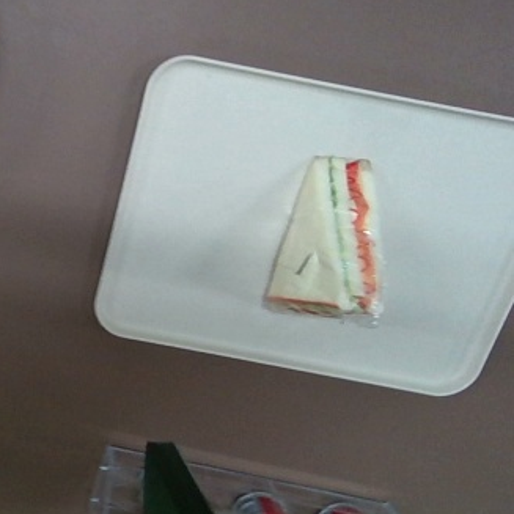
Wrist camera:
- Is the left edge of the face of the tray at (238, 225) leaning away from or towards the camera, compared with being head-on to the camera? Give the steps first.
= Normal (right, down, forward): (0.29, 0.31, -0.91)
Result: towards
